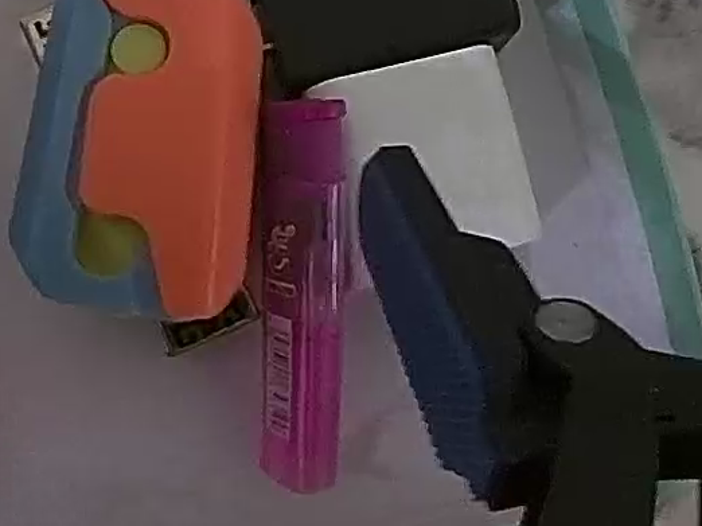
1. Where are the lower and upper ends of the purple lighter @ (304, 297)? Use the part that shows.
(299, 493) and (302, 100)
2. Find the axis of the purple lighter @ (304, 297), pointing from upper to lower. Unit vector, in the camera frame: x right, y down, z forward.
[0.01, 0.97, 0.25]
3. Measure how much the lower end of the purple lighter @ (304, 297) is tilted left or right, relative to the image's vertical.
1° left.
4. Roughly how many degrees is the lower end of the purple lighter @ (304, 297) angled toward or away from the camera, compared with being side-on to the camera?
18° away.
